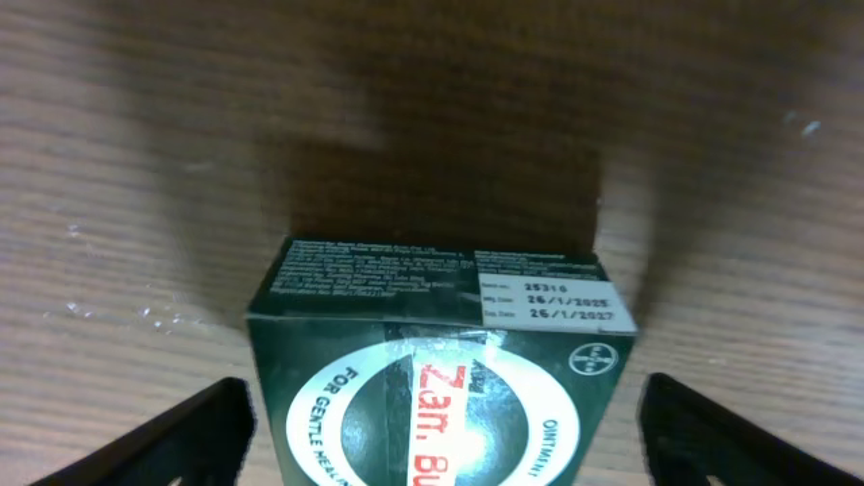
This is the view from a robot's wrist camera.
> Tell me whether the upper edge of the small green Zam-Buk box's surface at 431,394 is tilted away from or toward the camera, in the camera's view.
Toward the camera.
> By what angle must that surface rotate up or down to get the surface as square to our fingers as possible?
Turn it 5 deg up.
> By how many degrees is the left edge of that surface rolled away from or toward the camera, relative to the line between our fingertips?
0 deg.
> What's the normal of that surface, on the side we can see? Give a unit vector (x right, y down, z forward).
(-0.02, 0.52, -0.86)
